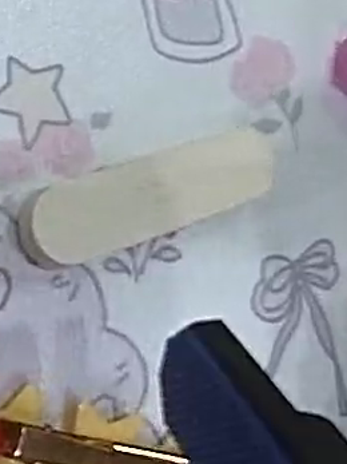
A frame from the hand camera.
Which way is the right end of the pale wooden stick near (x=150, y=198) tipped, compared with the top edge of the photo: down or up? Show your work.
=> Ends: right (x=277, y=151); left (x=22, y=241)
Result: Up
